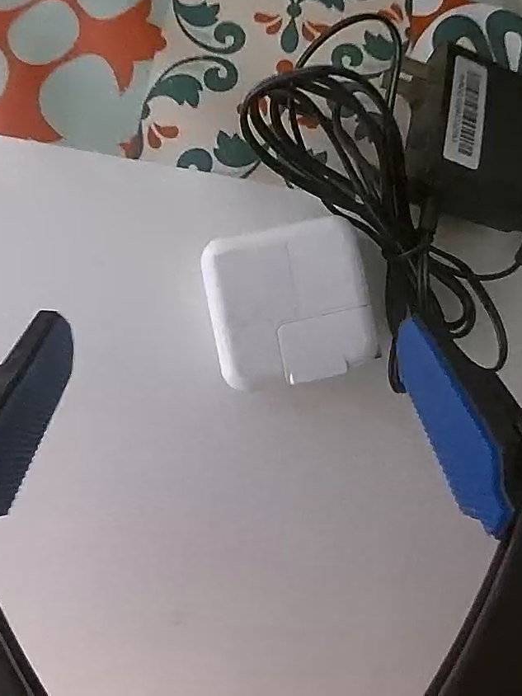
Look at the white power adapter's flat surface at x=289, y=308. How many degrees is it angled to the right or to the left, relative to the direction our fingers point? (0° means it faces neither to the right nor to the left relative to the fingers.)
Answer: 3 degrees left
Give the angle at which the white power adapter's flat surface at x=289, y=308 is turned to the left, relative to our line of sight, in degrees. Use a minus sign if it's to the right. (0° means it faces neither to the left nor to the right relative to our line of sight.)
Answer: -4
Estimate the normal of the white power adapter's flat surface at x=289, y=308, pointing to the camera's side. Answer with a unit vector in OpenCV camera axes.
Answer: [0.02, 0.12, -0.99]
